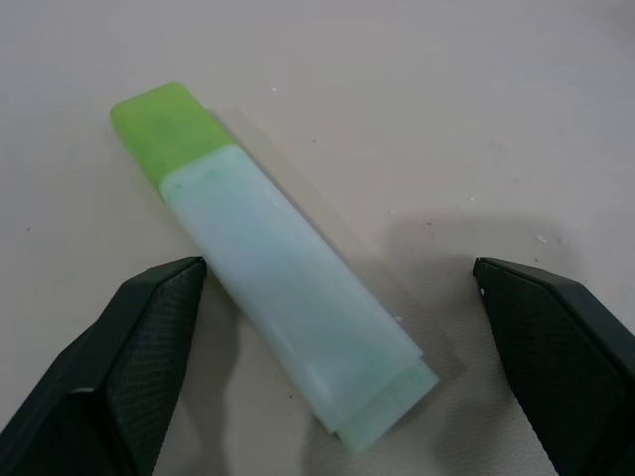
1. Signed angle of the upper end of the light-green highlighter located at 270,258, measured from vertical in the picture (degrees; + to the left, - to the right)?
39
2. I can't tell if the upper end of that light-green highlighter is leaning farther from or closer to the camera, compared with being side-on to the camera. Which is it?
Farther from the camera.
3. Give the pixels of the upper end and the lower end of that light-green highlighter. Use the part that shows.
137,91 and 399,419
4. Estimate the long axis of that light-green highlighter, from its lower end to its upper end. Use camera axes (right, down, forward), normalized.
x=-0.62, y=-0.71, z=0.35
